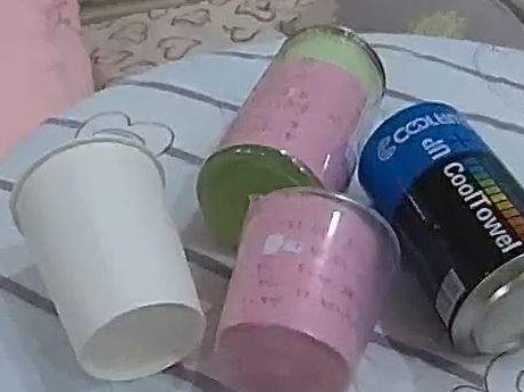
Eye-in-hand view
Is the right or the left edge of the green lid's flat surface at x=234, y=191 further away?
the left edge
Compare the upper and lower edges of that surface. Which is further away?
the lower edge
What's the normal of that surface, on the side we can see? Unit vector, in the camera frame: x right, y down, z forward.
[-0.37, 0.54, -0.76]
